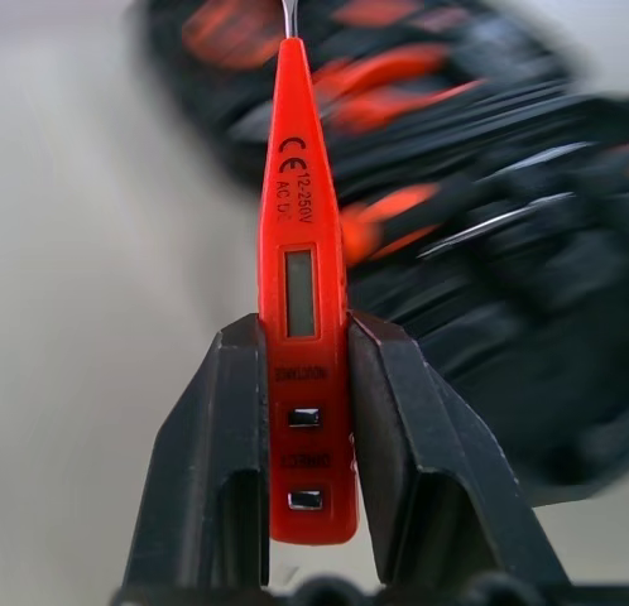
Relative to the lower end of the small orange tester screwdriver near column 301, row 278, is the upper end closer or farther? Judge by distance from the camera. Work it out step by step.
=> Ends: upper column 287, row 0; lower column 314, row 543
Axis, lower to upper (right, down, forward): x=-0.05, y=-0.96, z=0.27
Result: Farther
